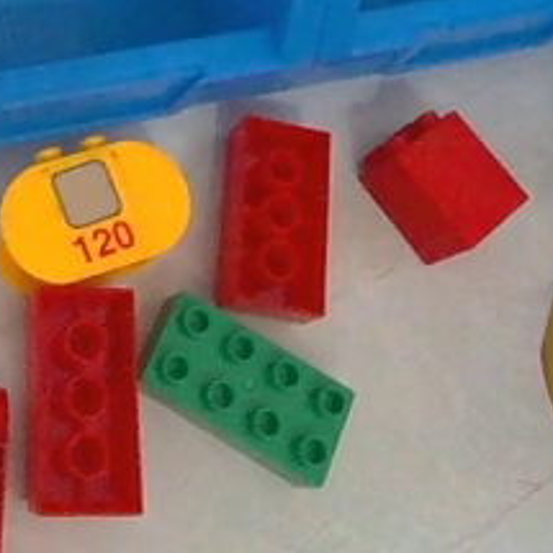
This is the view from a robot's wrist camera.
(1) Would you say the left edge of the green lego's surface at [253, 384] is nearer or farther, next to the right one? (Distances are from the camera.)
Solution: Nearer.
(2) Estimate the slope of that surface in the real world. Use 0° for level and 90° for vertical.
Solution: 2°.
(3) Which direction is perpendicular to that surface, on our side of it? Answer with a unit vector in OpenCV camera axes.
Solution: [0.35, -0.13, -0.93]
